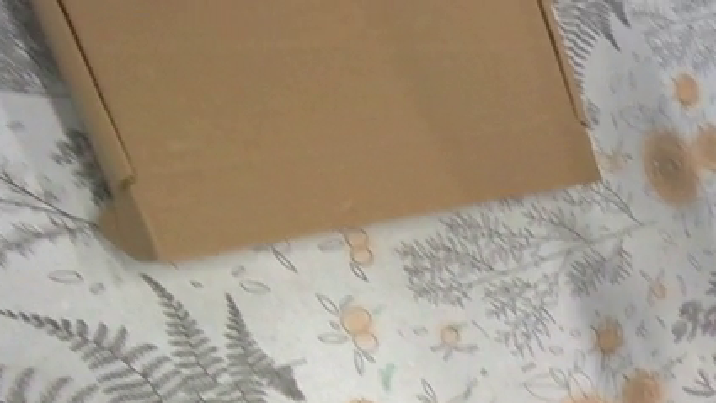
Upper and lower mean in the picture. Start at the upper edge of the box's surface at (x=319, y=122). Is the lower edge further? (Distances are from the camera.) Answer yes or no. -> no
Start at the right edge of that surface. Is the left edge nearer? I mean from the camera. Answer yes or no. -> yes
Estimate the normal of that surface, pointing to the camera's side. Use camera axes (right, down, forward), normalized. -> (0.27, -0.34, -0.90)
